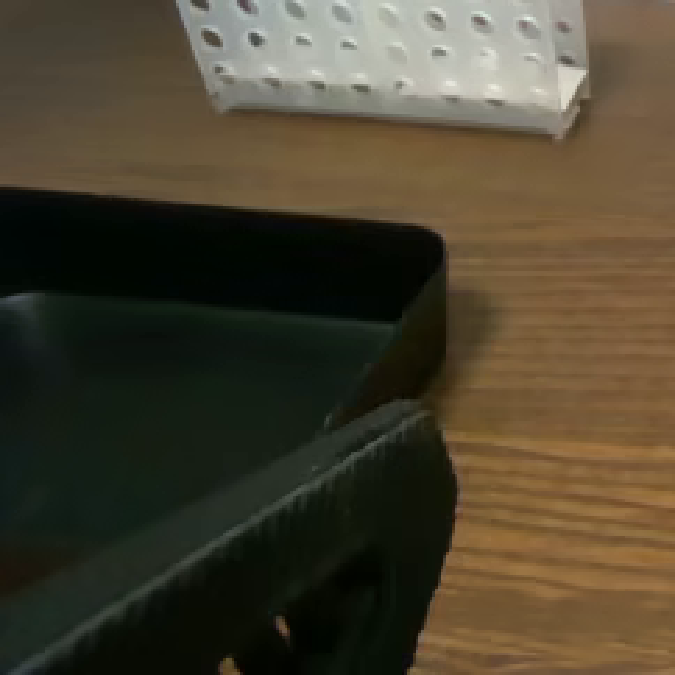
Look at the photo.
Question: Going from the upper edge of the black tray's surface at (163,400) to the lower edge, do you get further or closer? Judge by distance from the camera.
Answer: closer

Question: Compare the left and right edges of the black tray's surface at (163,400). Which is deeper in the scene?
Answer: the left edge

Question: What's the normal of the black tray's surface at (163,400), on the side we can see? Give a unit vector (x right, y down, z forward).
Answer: x=-0.24, y=-0.72, z=-0.65

